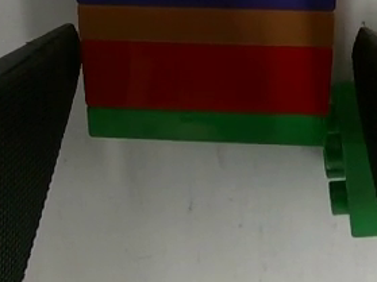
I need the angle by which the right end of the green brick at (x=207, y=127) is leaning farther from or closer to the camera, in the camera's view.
5 degrees closer

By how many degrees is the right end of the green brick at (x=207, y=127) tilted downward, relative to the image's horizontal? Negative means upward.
2

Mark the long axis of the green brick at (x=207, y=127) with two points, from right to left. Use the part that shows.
(x=325, y=132) and (x=87, y=122)

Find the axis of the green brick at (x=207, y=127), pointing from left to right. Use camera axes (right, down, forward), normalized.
[0.99, 0.05, -0.12]

